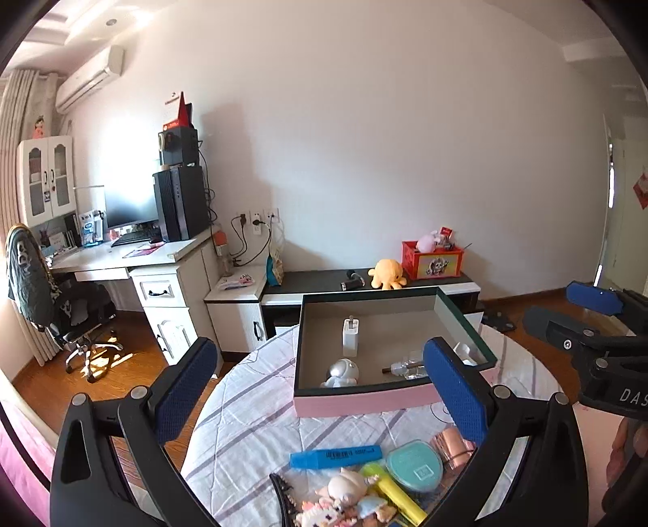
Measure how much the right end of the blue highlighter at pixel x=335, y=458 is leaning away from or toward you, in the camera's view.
away from me by 6°

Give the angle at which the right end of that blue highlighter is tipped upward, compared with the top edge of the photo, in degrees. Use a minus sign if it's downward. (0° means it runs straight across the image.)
6

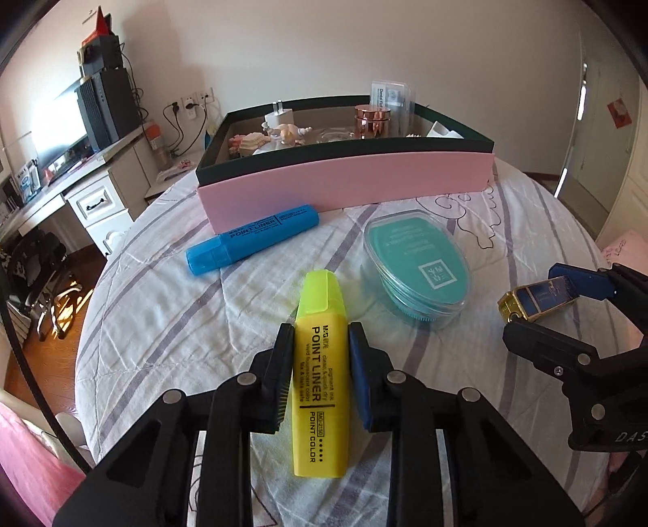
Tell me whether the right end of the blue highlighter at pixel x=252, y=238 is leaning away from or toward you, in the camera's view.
away from me

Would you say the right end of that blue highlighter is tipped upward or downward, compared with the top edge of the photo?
upward

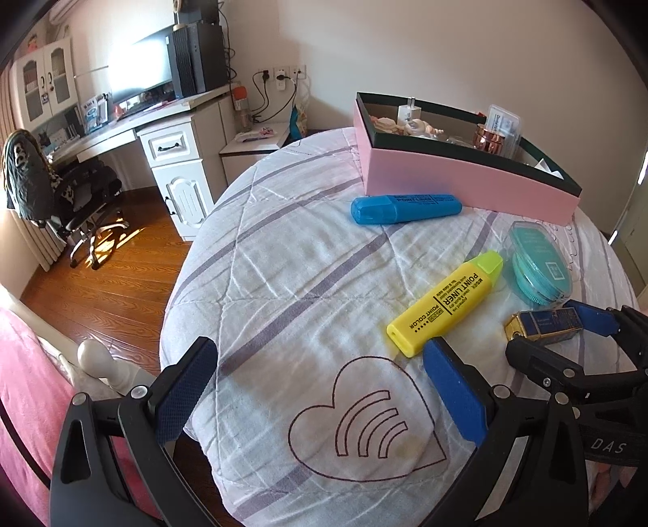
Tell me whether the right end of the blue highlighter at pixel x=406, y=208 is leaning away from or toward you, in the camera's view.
away from me

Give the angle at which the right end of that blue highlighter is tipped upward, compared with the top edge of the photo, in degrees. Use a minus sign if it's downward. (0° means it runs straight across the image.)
5

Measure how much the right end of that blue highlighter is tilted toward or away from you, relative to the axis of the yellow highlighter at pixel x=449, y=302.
toward me by 9°

